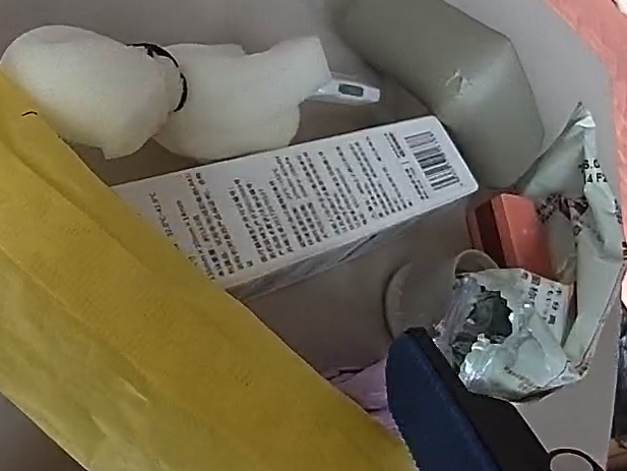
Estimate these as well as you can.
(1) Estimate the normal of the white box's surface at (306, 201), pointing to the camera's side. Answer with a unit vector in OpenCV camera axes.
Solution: (0.56, -0.37, -0.74)
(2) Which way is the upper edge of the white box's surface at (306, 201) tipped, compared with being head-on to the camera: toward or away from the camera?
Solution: away from the camera
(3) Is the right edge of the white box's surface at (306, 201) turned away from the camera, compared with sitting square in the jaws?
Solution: yes
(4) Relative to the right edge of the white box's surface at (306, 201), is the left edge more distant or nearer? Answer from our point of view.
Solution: nearer
